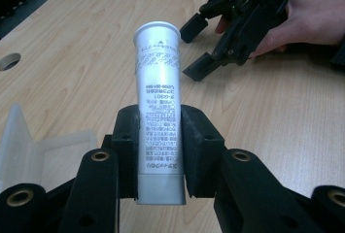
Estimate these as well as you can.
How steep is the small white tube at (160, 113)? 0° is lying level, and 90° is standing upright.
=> 18 deg
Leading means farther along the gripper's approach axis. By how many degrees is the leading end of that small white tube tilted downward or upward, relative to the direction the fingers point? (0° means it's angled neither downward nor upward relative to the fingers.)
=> up by 55 deg
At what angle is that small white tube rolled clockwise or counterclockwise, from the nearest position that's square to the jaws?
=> CW by 1 deg
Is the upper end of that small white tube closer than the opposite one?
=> no
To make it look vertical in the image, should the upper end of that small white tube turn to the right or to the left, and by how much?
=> 0 deg
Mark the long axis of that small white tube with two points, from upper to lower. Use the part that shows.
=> (159, 21) and (160, 204)
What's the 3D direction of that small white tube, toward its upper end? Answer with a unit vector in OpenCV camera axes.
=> x=-0.02, y=-0.96, z=0.28
